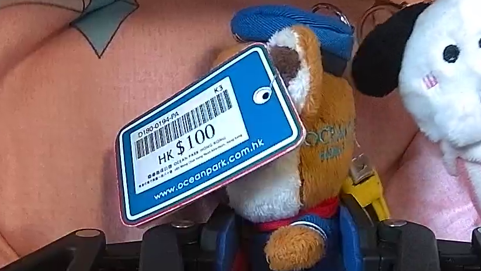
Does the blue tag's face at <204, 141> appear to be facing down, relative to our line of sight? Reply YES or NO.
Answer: NO
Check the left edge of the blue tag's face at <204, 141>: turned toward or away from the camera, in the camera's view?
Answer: Away
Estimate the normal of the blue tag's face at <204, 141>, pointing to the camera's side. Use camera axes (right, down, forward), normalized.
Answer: x=-0.48, y=-0.37, z=-0.80
